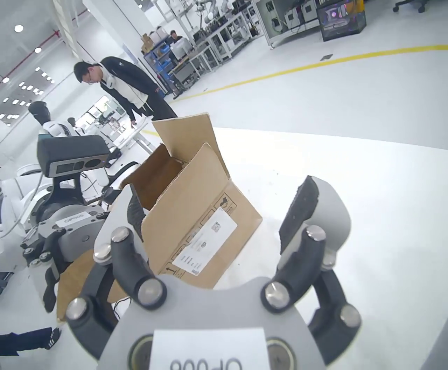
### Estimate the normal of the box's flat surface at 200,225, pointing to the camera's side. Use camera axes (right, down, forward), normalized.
x=0.61, y=0.27, z=-0.74

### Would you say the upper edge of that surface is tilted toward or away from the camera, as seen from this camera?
Toward

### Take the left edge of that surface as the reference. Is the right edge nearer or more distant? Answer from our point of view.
More distant

